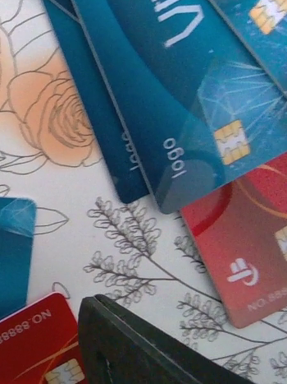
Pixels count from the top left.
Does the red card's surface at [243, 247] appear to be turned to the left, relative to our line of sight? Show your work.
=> Normal (right, down, forward): [0.57, 0.17, -0.80]
Result: no
